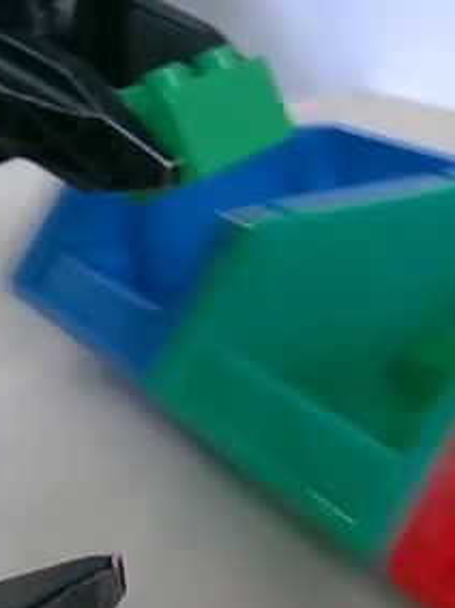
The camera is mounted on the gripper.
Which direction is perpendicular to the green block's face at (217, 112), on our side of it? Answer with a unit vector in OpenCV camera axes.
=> x=0.59, y=-0.14, z=-0.80
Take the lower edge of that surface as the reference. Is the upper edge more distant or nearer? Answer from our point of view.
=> more distant
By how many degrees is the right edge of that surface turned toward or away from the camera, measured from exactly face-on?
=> 38 deg away from the camera
